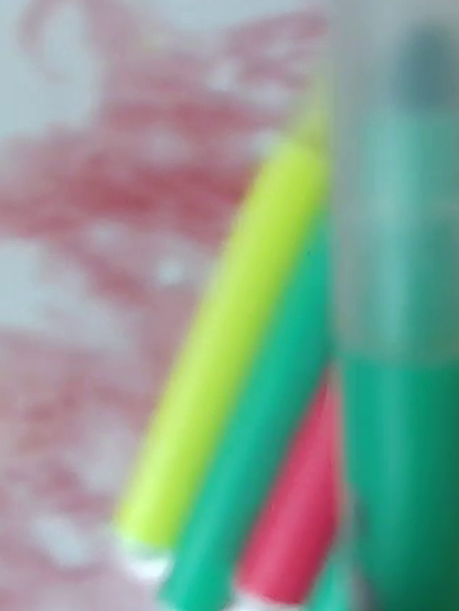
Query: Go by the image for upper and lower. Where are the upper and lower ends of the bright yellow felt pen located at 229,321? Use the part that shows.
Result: 332,97 and 135,546
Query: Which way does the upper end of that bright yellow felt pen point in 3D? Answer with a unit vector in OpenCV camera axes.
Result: [0.40, -0.89, -0.20]
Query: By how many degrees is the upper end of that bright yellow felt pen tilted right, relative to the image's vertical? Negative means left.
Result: 24
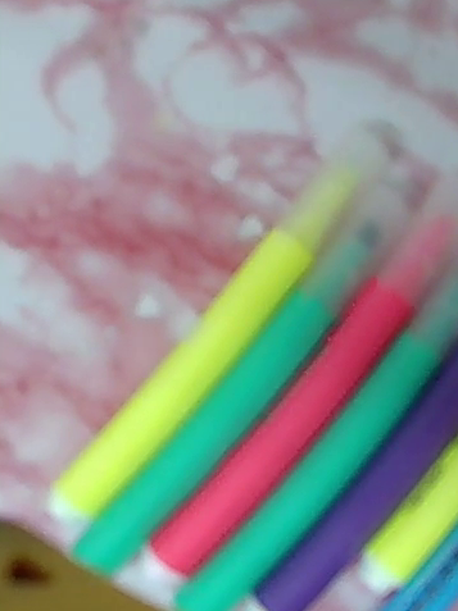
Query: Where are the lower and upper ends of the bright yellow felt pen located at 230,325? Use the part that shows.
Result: 62,519 and 378,119
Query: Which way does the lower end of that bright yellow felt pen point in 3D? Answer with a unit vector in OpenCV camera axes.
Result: [-0.62, 0.78, -0.07]
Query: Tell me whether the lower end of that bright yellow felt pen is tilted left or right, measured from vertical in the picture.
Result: Left.
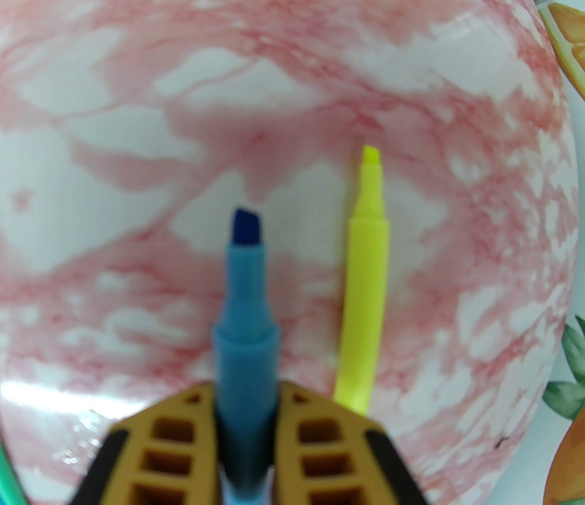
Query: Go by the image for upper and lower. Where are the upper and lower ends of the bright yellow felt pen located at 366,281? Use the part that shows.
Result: 369,145 and 349,413
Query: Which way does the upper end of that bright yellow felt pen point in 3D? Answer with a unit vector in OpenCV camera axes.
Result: [0.03, -1.00, -0.08]
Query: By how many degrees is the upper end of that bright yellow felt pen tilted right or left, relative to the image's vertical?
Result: 4° right.
